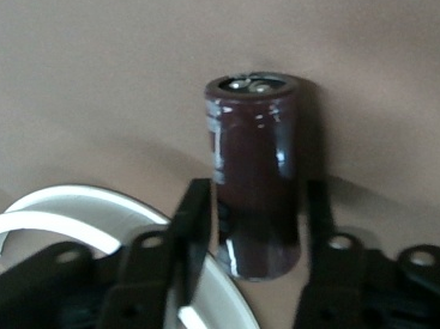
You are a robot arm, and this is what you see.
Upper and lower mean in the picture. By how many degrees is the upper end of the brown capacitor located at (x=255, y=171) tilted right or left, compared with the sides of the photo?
4° left
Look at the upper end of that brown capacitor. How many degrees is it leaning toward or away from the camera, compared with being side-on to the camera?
25° toward the camera
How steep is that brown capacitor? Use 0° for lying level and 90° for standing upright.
2°
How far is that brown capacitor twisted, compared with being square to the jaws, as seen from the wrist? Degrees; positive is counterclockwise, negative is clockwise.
2
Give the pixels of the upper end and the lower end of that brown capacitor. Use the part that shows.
(x=248, y=73) and (x=262, y=279)
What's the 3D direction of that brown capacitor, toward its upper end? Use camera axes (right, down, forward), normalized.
(-0.09, -0.92, -0.39)
